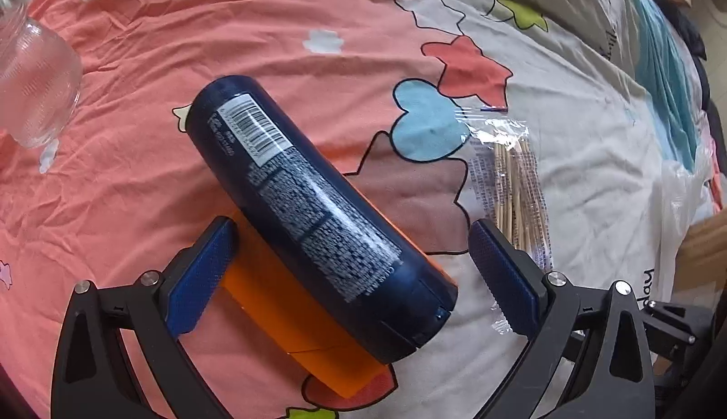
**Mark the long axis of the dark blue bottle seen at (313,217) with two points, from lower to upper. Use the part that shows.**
(431,337) and (210,83)

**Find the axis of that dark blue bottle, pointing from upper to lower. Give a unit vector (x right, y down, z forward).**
[0.67, 0.74, -0.02]

